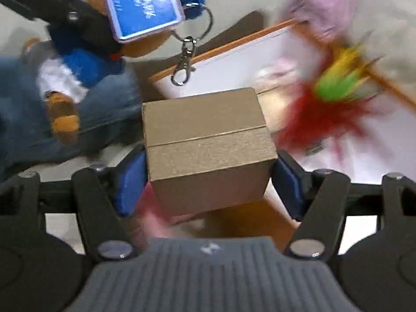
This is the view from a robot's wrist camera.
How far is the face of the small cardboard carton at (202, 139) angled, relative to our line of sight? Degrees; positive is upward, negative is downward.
29
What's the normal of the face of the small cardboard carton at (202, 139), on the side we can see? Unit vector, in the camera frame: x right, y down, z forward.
(-0.02, -0.43, -0.90)
